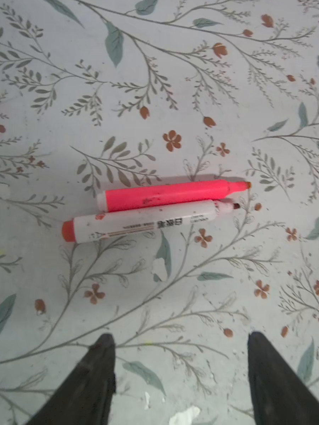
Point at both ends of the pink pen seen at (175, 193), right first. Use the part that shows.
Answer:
(251, 184) and (97, 203)
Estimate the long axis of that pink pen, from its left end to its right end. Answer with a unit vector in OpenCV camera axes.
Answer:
[0.97, -0.13, 0.21]
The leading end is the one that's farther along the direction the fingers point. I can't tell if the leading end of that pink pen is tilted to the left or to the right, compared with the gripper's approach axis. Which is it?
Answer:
to the right
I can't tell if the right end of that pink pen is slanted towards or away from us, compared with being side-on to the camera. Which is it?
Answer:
away from us
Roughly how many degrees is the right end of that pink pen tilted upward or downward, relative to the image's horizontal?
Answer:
upward by 7°
